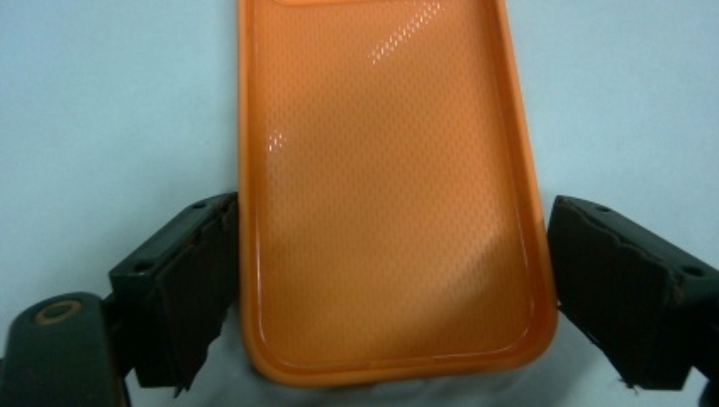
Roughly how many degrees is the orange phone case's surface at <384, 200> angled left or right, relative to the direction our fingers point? Left by 1 degree.
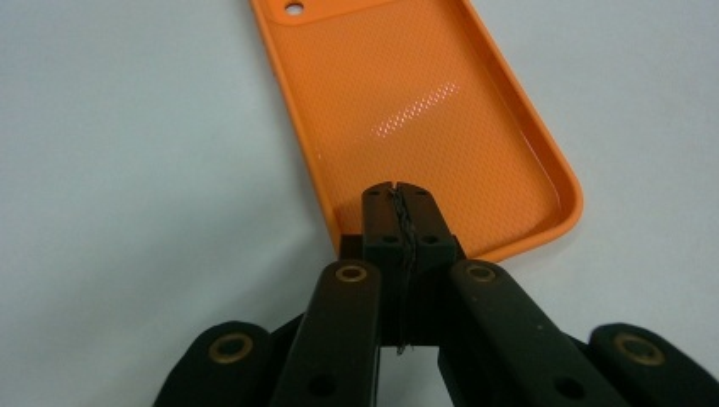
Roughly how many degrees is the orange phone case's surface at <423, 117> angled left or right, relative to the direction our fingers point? Left by 1 degree.
